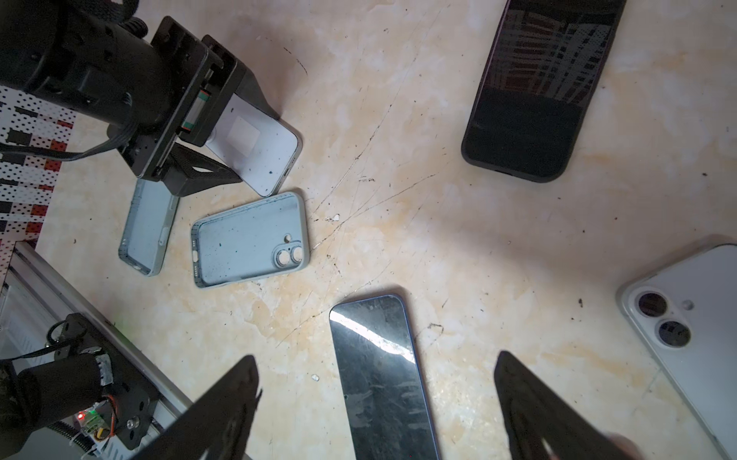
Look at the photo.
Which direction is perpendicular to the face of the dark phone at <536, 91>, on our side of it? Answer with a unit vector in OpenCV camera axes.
[-0.38, -0.01, -0.93]
